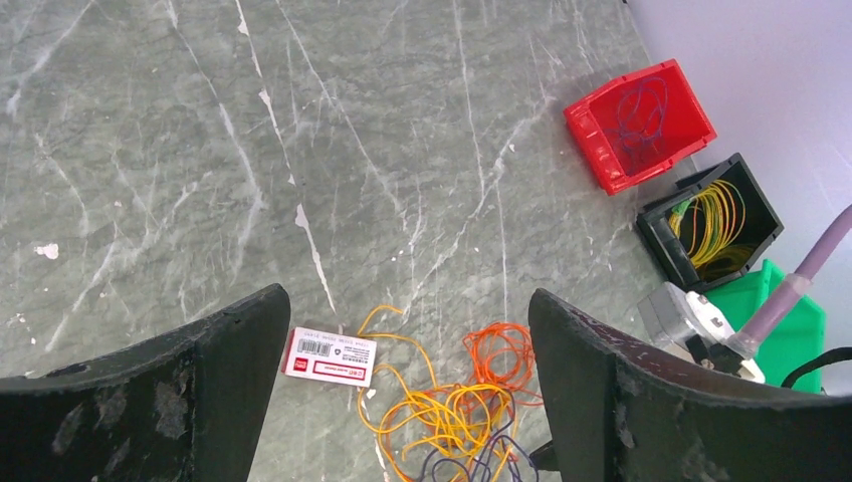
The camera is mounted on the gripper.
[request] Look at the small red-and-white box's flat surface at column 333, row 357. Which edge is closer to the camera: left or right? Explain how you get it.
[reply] Normal (right, down, forward): x=0.40, y=-0.25, z=-0.88
Result: the left edge
